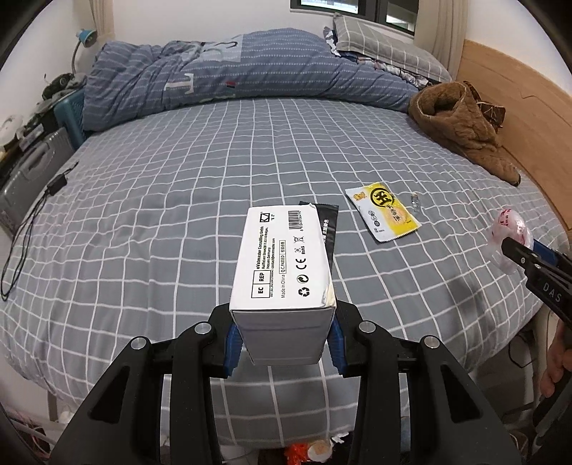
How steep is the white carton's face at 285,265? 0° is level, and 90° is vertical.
8 degrees.
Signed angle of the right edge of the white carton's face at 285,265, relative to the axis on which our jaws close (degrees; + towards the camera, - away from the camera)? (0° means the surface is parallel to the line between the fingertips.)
3
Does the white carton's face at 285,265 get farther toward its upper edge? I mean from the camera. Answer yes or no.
Yes.
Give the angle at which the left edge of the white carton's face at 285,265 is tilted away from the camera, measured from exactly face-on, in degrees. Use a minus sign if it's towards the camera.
3
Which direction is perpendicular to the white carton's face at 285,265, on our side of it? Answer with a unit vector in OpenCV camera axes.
[-0.04, -0.75, -0.66]
